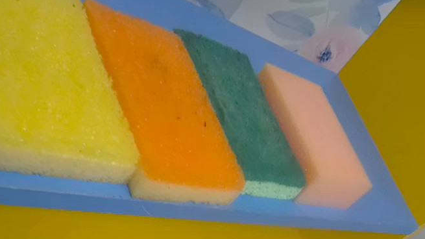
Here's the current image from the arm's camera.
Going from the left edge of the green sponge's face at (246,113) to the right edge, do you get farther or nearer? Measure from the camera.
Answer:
farther
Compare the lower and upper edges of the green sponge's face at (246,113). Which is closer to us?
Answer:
the lower edge
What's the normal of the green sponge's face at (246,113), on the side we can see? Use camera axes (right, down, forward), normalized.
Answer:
[0.55, -0.68, -0.49]
